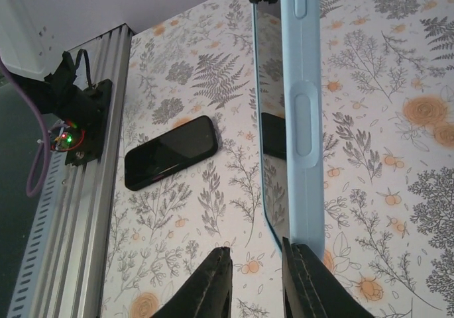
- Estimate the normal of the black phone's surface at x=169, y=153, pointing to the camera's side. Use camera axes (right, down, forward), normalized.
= (-0.40, -0.48, -0.78)
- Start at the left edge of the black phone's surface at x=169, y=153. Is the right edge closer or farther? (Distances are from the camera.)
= closer
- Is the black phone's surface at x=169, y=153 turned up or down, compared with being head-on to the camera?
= up
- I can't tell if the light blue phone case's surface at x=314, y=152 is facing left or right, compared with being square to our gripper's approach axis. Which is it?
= right
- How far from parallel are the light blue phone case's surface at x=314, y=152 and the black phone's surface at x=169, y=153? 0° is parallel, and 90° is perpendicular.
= 45°
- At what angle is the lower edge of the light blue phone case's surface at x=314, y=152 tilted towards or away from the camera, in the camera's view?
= 5° away
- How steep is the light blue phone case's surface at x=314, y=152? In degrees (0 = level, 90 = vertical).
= 46°
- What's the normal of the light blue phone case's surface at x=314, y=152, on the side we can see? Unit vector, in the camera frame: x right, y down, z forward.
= (0.06, 0.10, -0.99)
